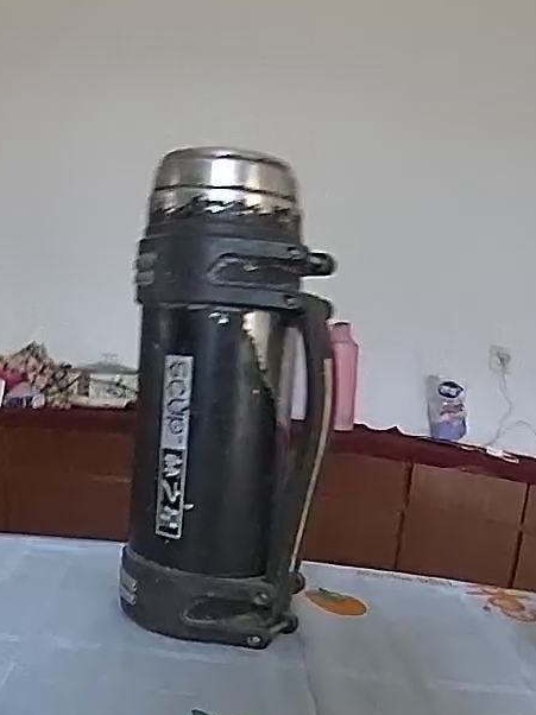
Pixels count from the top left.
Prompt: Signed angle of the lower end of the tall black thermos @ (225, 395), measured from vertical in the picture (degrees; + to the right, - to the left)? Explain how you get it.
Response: Ends: lower (214, 645); upper (224, 148)
Result: -1

